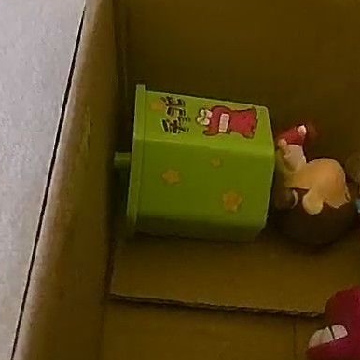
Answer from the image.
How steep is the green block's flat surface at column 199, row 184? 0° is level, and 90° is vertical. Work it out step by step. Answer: Normal (right, down, forward): x=0.11, y=0.31, z=-0.94
Up: x=0.02, y=-0.64, z=-0.76
Result: 58 deg
